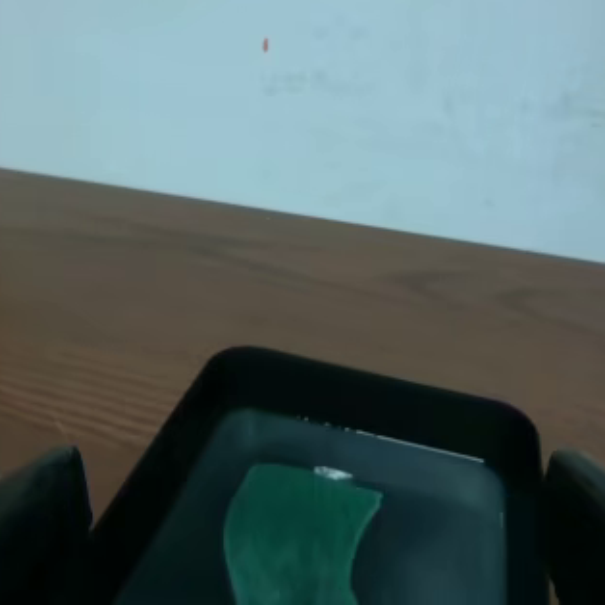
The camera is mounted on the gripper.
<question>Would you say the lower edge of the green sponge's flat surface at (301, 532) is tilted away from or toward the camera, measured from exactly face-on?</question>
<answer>Toward the camera</answer>
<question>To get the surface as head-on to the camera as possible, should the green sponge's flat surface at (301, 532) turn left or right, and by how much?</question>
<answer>Turn it 3 deg left</answer>
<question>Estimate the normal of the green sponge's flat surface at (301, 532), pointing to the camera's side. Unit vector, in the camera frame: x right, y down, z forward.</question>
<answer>[0.05, -0.79, -0.61]</answer>
